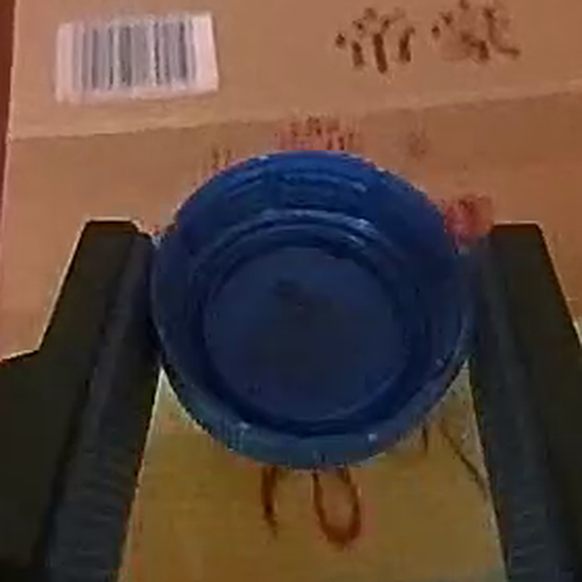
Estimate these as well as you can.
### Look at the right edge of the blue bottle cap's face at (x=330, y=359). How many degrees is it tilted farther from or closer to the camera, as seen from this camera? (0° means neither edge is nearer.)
Farther from the camera by 7°.

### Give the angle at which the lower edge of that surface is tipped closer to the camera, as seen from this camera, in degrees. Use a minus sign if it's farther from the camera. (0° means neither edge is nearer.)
6

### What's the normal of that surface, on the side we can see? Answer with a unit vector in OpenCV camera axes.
x=0.09, y=-0.15, z=-0.98

